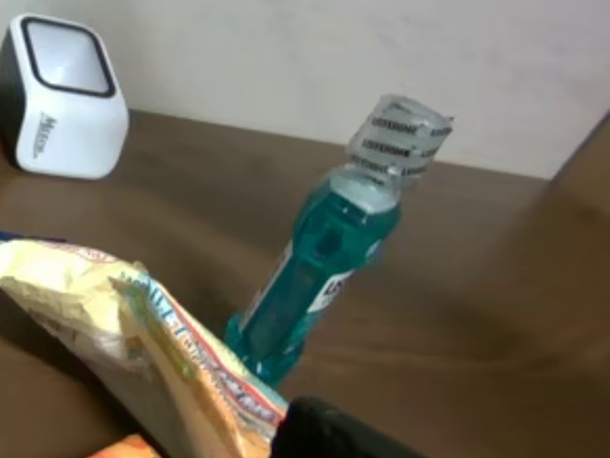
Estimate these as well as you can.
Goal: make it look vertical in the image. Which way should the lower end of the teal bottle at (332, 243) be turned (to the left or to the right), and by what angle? turn it right by 33°
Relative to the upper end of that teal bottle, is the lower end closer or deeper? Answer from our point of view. deeper
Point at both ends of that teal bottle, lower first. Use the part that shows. (249, 371) and (422, 104)
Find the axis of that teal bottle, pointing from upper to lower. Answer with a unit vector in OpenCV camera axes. x=-0.43, y=0.79, z=0.43
